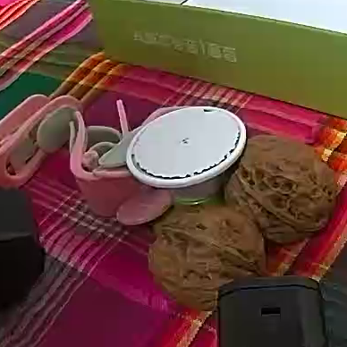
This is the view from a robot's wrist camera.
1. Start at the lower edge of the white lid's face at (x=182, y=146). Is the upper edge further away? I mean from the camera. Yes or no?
yes
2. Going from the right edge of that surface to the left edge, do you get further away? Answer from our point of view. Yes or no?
yes
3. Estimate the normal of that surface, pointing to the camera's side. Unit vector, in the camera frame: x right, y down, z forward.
(-0.25, -0.73, -0.63)
